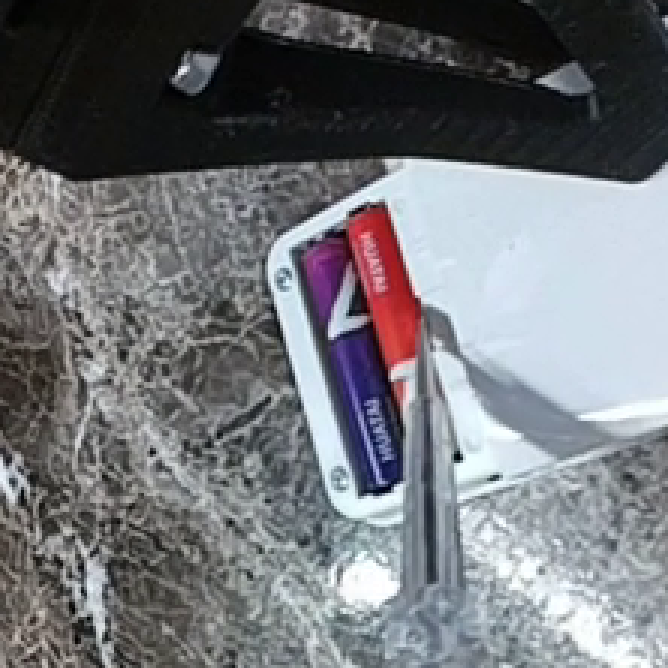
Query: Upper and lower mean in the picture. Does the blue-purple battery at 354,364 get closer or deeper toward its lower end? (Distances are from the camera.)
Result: Closer
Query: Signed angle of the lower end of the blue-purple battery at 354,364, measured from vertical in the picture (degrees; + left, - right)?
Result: -15
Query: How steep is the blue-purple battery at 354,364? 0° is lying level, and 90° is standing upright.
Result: 1°
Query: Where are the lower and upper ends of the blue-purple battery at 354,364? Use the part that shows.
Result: 389,491 and 320,237
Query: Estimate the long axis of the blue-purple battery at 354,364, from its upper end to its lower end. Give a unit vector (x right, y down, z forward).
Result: (0.26, 0.95, -0.20)
